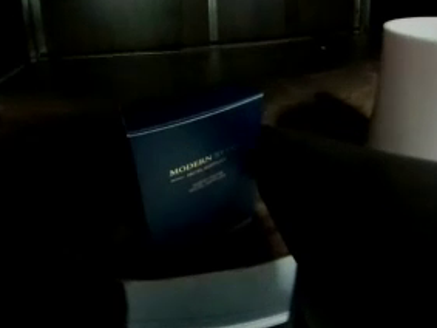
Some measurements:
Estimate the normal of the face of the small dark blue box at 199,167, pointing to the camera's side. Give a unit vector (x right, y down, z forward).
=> [0.51, 0.61, -0.61]
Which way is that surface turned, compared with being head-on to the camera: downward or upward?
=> down
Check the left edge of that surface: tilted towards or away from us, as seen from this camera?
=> towards
